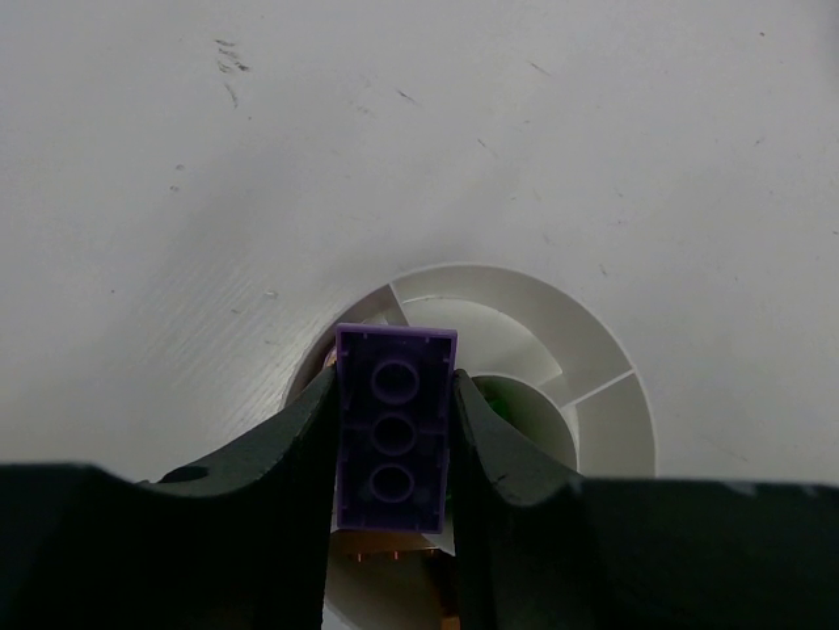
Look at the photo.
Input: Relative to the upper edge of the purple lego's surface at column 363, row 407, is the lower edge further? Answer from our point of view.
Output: yes
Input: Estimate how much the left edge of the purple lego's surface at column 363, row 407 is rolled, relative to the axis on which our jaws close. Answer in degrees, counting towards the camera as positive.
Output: 0
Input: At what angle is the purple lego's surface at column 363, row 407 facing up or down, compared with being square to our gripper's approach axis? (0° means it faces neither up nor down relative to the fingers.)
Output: 44° up
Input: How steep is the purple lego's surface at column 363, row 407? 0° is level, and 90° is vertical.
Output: 15°
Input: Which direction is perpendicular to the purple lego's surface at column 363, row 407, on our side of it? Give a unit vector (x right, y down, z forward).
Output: (0.00, 0.11, -0.99)
